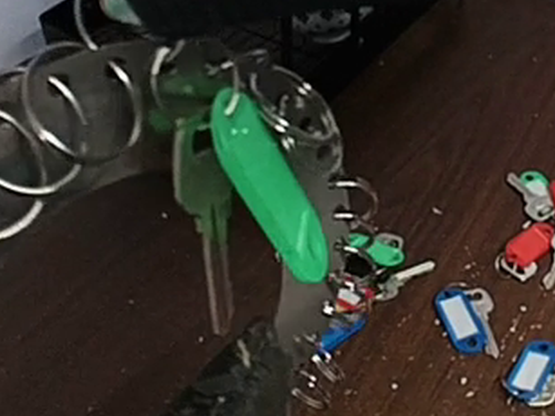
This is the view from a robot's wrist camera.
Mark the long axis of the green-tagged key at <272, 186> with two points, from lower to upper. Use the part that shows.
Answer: <329, 279> and <219, 91>
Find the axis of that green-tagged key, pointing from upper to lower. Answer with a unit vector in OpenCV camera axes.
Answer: [0.45, 0.76, 0.46]
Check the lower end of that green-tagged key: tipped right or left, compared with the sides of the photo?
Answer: Right
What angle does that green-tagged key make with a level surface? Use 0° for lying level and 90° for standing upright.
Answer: 63 degrees
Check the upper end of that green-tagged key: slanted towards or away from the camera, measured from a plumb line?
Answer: Away
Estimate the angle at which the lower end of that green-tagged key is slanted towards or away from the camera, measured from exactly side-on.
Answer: Away by 27 degrees
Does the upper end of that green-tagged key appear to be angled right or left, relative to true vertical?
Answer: Left
